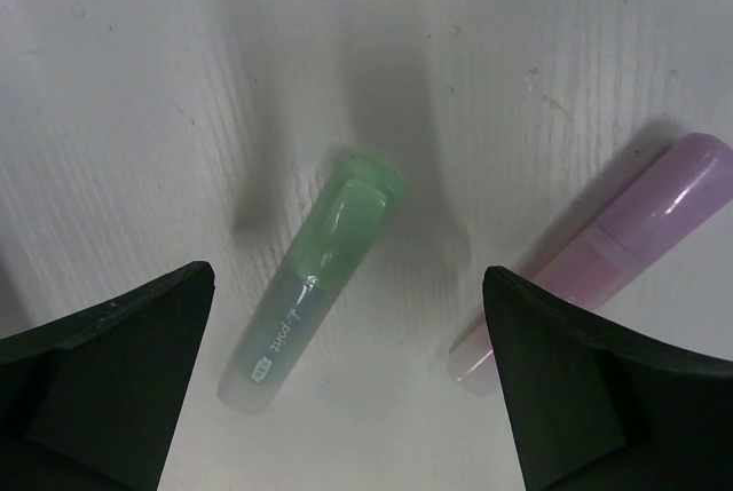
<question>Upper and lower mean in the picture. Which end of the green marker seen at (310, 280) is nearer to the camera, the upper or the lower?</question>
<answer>upper</answer>
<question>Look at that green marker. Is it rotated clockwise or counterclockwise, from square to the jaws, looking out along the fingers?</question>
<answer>CW</answer>
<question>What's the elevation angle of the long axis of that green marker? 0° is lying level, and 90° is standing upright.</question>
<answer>3 degrees</answer>
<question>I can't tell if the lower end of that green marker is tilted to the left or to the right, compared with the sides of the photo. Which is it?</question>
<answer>left</answer>
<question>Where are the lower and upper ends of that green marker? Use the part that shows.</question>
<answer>(234, 408) and (379, 162)</answer>
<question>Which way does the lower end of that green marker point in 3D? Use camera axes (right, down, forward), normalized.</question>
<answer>(-0.48, 0.75, 0.45)</answer>
